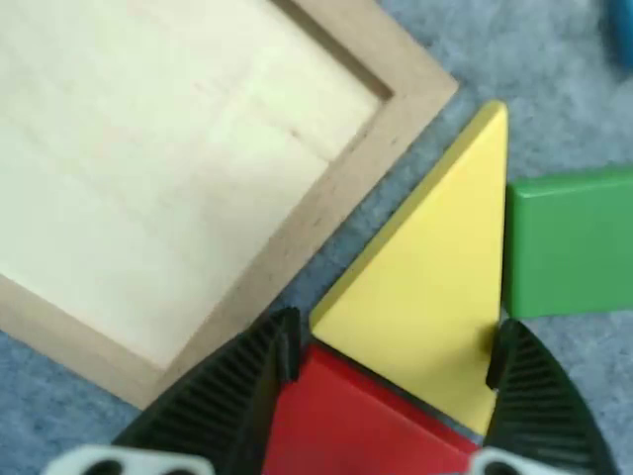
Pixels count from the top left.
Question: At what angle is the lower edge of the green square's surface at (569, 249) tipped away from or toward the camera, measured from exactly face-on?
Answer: 27 degrees away

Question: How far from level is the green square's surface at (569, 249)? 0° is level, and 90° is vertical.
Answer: 2 degrees

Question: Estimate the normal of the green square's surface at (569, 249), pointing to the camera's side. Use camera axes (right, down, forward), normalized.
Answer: x=-0.07, y=0.40, z=-0.91

